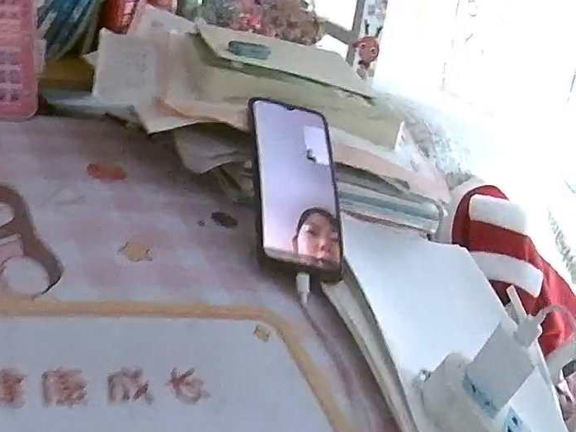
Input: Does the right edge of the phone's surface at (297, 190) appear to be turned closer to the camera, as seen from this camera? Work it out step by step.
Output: Normal (right, down, forward): [0.35, -0.46, -0.81]
Result: no
